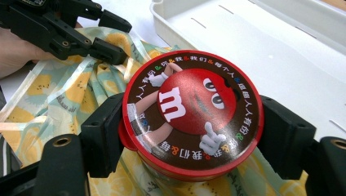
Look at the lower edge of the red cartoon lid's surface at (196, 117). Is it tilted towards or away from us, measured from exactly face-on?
towards

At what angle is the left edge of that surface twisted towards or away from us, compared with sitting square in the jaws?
1° towards

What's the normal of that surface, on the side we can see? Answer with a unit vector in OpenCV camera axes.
[0.03, -0.48, -0.88]

